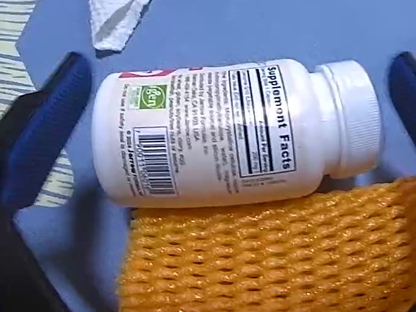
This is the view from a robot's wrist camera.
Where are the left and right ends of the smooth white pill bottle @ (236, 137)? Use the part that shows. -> (91, 144) and (379, 112)
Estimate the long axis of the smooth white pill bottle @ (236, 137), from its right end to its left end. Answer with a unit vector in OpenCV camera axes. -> (-0.99, 0.10, 0.06)
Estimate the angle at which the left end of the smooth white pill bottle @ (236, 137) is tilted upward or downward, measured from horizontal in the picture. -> down by 6°
